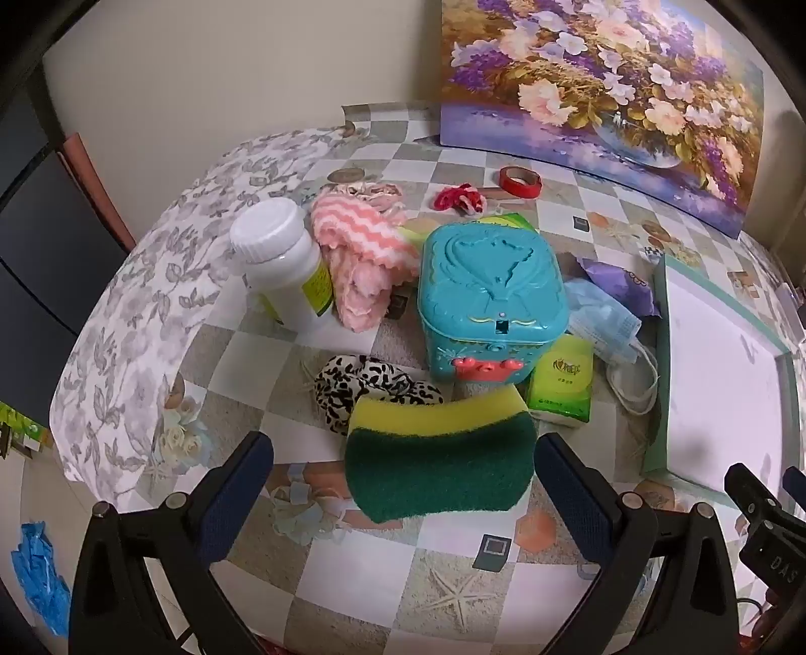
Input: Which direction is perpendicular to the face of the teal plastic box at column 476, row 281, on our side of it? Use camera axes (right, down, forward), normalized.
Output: x=-0.08, y=-0.47, z=-0.88
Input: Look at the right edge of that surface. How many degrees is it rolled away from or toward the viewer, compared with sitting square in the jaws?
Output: 6° toward
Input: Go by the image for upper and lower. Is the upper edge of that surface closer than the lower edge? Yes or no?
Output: no
